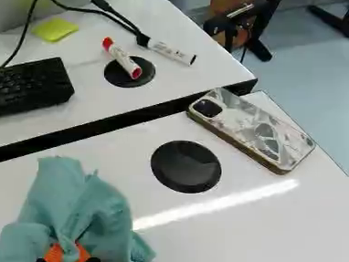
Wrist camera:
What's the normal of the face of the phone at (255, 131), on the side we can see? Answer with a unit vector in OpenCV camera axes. x=0.26, y=-0.71, z=-0.66
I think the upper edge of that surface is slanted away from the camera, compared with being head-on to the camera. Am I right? yep
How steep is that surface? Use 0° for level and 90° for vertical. 1 degree
